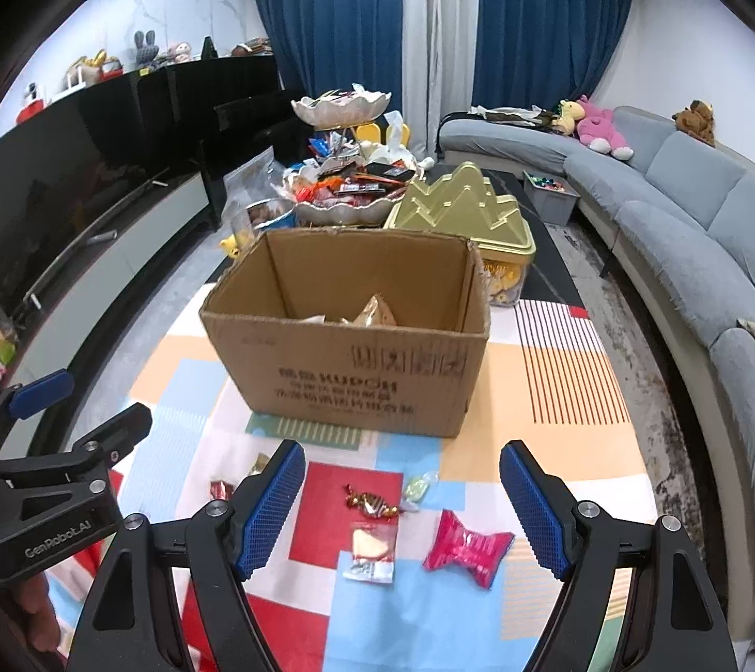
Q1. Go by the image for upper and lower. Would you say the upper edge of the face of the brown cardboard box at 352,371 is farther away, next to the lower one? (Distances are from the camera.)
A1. nope

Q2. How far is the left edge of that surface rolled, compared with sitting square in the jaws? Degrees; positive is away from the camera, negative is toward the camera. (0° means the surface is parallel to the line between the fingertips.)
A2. 7

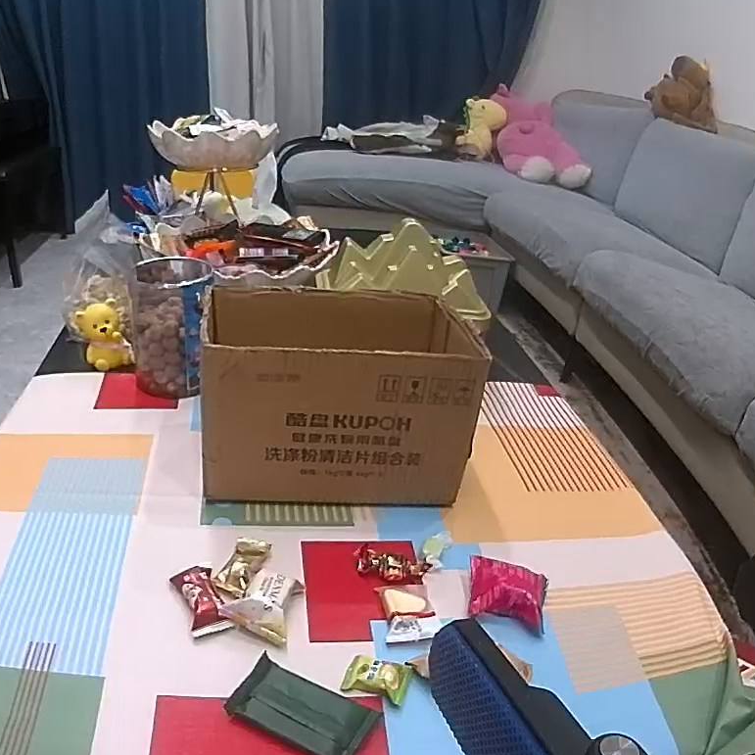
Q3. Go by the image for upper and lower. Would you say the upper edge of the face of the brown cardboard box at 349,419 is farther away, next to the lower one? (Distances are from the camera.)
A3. nope

